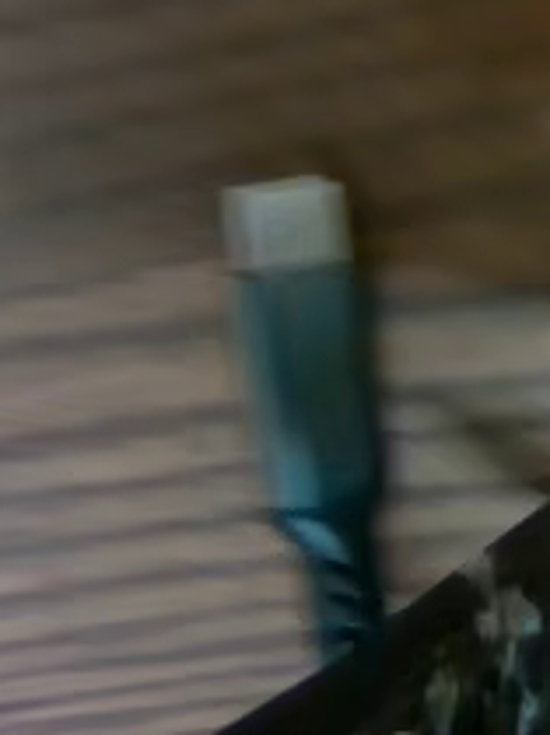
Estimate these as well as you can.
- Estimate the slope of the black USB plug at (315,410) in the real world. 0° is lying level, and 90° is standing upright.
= 5°
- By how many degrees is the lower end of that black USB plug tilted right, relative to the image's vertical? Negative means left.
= 9
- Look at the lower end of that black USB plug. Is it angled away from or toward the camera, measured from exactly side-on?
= Away
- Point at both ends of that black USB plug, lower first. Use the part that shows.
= (353,651) and (281,180)
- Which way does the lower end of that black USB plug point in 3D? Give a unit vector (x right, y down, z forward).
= (0.17, 0.90, 0.40)
